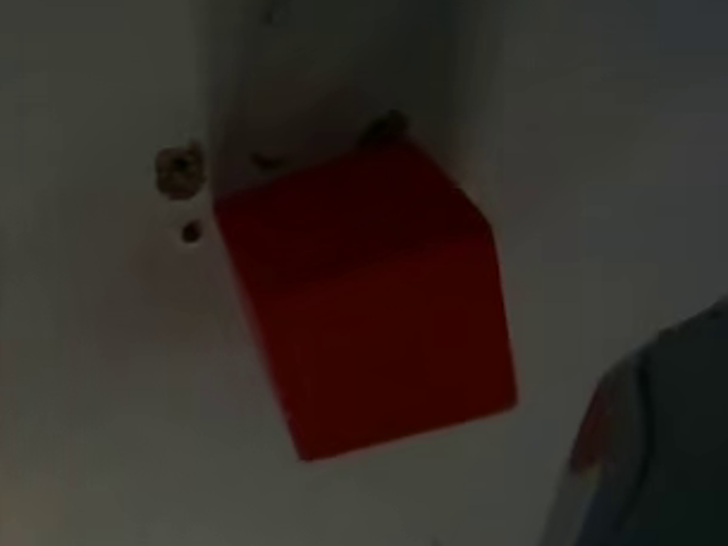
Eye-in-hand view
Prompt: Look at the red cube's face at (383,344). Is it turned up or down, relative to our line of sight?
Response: down

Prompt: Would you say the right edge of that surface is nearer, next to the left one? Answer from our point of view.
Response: nope

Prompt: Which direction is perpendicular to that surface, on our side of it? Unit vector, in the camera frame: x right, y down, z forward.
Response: x=0.27, y=0.43, z=-0.86

